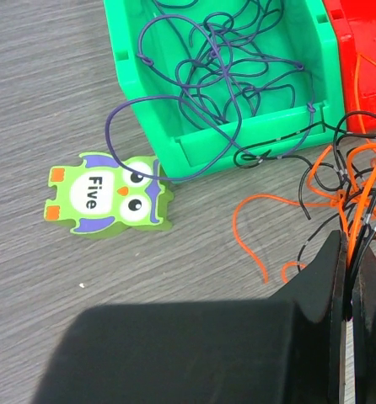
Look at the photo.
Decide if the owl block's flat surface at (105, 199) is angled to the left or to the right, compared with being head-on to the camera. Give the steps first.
Normal (right, down, forward): [-0.26, -0.26, -0.93]
Result: Left.

